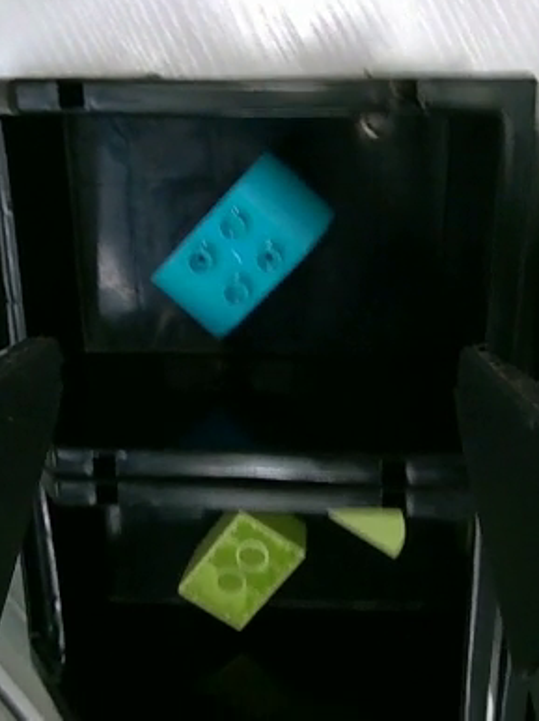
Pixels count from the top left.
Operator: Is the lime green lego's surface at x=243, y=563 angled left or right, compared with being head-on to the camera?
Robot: left
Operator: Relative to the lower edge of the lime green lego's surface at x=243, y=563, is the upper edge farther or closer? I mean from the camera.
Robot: closer
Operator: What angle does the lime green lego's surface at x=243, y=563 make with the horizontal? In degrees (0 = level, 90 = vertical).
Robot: 1°
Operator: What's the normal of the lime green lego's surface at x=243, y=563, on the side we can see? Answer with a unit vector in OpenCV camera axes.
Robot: (-0.08, 0.38, -0.92)
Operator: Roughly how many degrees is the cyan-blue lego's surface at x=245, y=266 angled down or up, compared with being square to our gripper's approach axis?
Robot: 37° up
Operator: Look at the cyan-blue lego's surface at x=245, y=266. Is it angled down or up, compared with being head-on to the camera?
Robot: down
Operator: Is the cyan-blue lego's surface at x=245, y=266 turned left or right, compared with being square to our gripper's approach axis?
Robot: left
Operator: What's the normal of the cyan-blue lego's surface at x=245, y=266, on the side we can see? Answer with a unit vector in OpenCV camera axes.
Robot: (-0.14, 0.33, -0.93)
